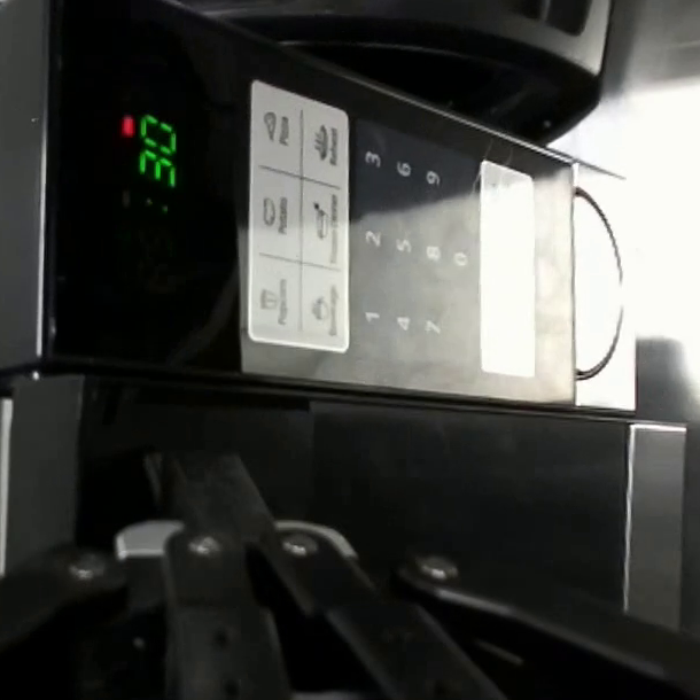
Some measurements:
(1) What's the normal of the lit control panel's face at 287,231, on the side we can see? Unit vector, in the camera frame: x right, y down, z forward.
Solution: [0.75, -0.10, -0.66]
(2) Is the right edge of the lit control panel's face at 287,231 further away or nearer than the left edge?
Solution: Further away
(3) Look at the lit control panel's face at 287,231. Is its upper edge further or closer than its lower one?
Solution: Further
